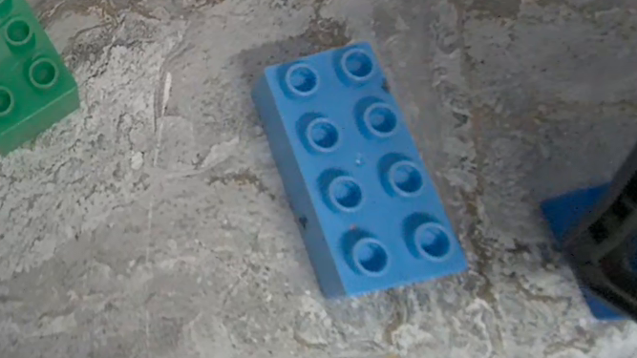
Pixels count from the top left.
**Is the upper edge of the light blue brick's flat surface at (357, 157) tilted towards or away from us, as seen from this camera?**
Away from us

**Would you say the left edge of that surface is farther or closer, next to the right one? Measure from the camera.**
Closer

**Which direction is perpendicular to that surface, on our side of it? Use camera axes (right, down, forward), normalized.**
[0.25, -0.25, -0.94]

